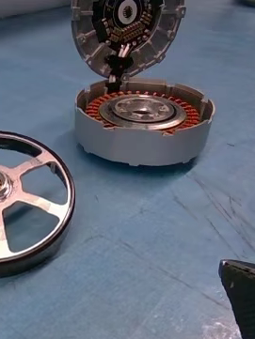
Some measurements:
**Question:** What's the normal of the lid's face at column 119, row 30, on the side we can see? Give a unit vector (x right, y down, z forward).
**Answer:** x=0.23, y=0.45, z=-0.86

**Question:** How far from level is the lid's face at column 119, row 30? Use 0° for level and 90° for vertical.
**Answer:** 83 degrees

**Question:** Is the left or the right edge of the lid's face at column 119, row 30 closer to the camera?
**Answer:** left

